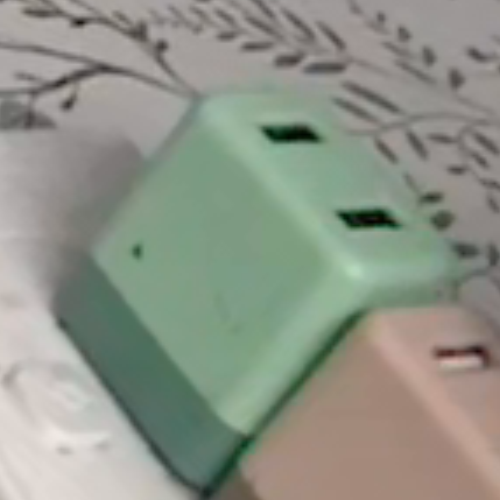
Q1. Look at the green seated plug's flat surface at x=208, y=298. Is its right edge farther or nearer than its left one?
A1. Nearer

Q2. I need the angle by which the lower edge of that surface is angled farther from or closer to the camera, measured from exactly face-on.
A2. 6 degrees farther

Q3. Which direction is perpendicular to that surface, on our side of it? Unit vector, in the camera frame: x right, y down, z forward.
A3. (-0.65, 0.07, -0.76)

